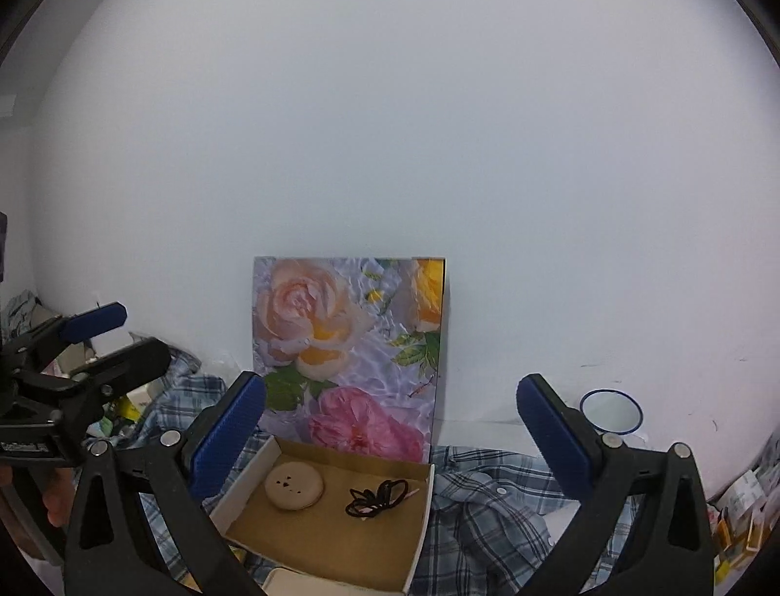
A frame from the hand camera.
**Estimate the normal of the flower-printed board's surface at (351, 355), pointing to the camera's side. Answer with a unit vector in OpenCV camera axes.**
[-0.28, 0.02, -0.96]

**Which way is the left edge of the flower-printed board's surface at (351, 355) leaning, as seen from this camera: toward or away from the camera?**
away from the camera

